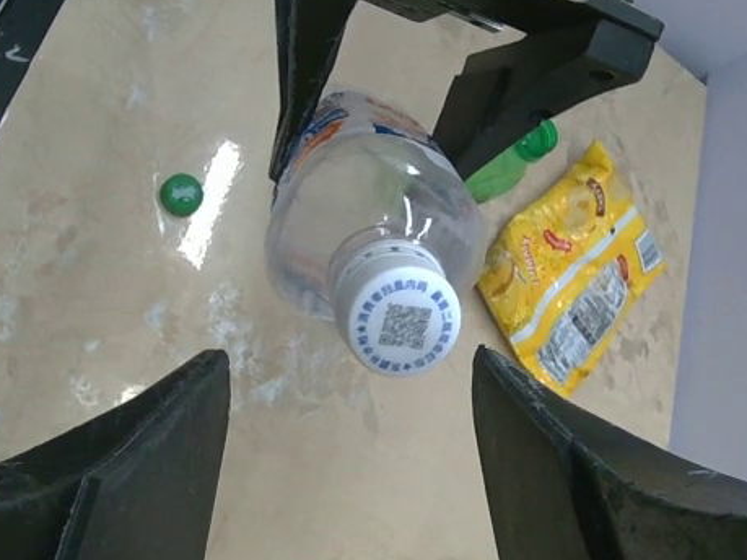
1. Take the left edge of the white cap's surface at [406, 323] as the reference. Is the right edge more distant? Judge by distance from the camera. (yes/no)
Yes.
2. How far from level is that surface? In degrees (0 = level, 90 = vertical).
35°.
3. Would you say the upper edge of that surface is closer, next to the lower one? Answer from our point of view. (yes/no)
Yes.
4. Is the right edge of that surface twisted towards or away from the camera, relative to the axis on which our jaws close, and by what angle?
9° away.
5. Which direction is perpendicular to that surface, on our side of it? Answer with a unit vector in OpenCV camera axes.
[0.17, 0.33, -0.93]
